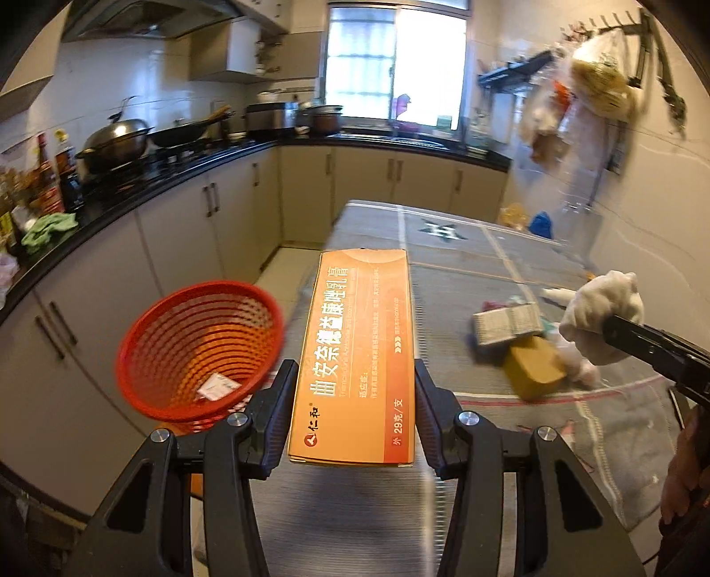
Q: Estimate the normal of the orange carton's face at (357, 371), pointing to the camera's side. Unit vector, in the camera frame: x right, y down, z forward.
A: x=0.02, y=-0.63, z=-0.78
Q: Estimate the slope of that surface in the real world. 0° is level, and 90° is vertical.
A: 15°
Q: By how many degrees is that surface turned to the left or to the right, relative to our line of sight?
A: 2° right
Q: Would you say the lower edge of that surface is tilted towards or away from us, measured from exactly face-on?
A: towards
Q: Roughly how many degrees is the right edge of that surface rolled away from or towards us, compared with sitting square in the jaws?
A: 0°
